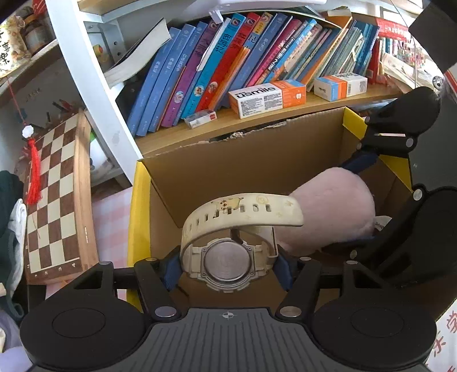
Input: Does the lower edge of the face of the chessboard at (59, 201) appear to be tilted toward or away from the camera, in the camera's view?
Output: Toward
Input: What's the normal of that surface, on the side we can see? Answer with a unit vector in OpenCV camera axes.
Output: x=-0.04, y=-0.36, z=-0.93
